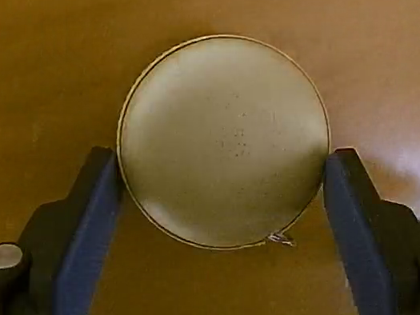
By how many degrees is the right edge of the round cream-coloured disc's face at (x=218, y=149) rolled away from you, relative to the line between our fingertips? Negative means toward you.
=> 11
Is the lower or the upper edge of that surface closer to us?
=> The upper edge.
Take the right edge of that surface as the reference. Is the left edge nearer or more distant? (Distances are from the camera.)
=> Nearer.
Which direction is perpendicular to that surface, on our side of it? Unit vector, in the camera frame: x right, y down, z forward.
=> x=0.19, y=0.16, z=-0.97
